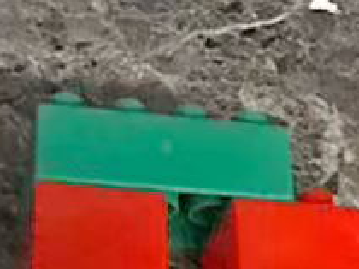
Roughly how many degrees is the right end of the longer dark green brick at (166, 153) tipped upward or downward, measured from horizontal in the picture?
Down by 7 degrees
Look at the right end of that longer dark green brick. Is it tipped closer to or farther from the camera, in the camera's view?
Farther
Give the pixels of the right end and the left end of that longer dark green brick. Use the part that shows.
(298, 168) and (35, 138)
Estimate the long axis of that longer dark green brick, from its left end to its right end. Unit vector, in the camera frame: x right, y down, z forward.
(0.97, 0.11, 0.22)
